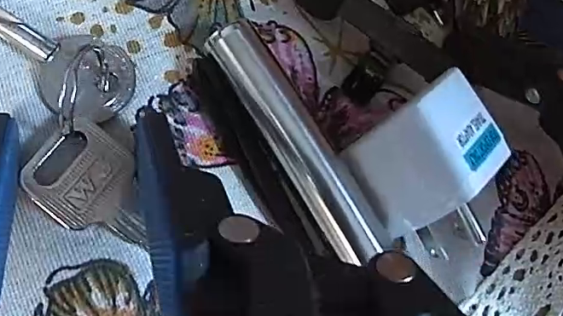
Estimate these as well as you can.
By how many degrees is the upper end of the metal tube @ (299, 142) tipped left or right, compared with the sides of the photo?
31 degrees left

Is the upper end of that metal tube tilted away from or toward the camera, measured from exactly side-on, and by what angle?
5 degrees away from the camera

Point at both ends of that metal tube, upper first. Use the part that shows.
(224, 25) and (368, 260)

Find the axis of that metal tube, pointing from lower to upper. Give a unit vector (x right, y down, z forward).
[-0.52, -0.85, 0.08]

